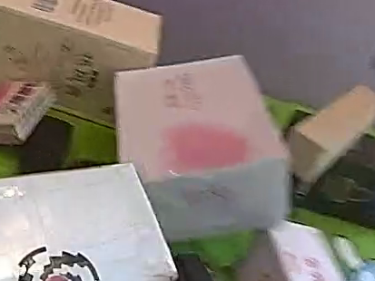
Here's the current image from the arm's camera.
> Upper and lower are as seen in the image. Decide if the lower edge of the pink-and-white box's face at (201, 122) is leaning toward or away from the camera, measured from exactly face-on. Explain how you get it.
Normal (right, down, forward): (-0.08, -0.82, -0.57)
Result: Toward the camera
